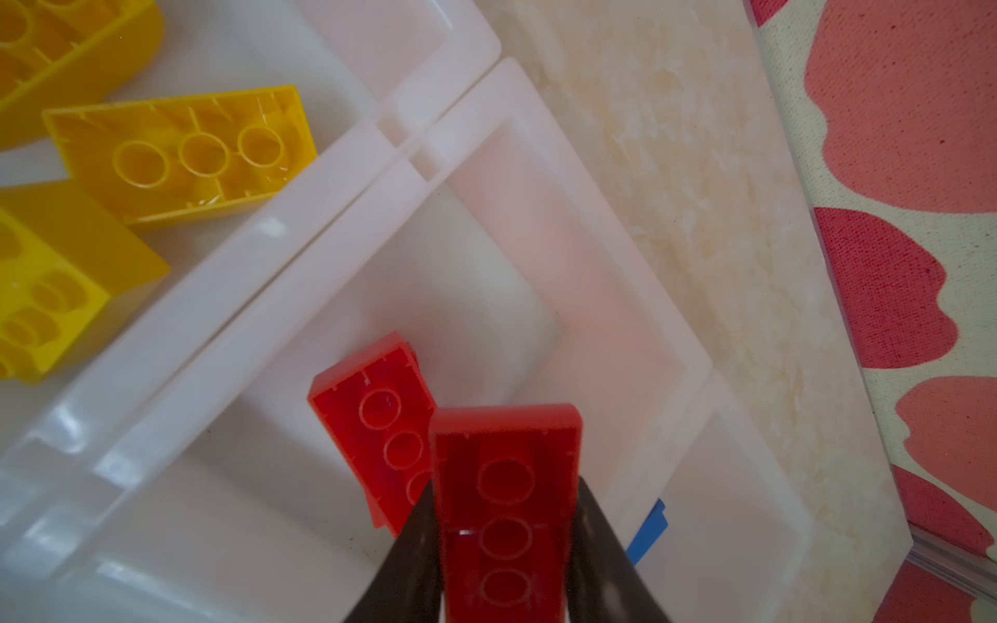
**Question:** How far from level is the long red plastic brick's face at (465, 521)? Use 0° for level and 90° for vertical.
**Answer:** 22 deg

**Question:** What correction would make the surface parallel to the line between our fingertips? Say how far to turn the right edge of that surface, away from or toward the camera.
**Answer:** Turn it toward the camera by 2 deg

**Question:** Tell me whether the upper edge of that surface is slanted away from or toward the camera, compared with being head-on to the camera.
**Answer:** Toward

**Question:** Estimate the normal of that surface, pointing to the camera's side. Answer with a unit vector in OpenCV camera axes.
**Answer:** x=0.04, y=0.27, z=-0.96

